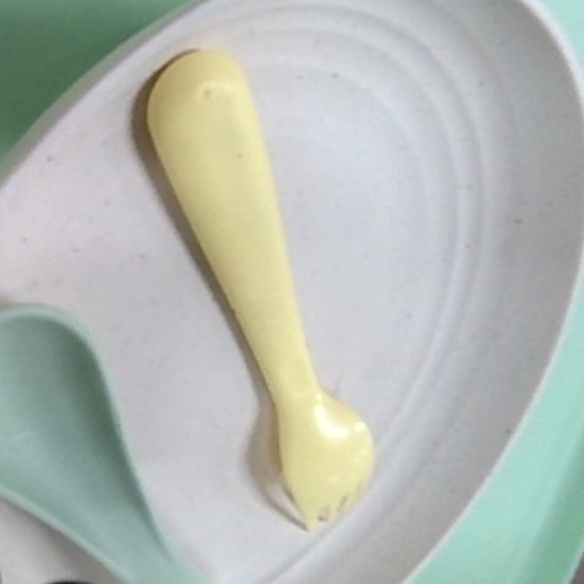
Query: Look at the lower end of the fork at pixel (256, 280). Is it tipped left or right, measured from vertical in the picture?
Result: right
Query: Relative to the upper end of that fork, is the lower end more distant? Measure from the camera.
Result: yep
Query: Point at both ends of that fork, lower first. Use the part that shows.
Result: (347, 524) and (172, 58)
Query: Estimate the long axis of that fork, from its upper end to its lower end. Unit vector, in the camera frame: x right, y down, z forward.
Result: [0.23, 0.72, 0.66]
